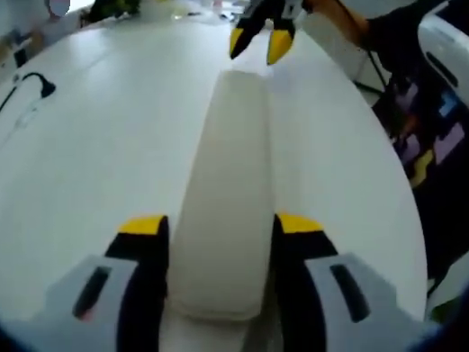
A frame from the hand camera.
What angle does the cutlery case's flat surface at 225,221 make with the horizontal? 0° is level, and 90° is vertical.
2°
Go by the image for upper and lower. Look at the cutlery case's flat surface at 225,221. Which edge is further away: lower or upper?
the upper edge
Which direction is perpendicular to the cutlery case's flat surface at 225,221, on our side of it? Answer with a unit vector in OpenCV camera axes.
x=0.10, y=-0.58, z=-0.81
